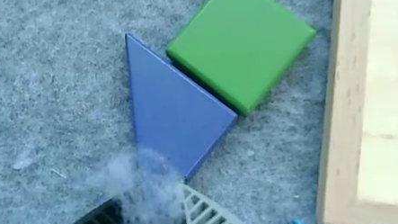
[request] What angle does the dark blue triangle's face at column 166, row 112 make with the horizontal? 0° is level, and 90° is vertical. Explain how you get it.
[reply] Normal (right, down, forward): (0.06, -0.20, -0.98)
Up: (0.00, -0.20, -0.98)
Result: 4 degrees
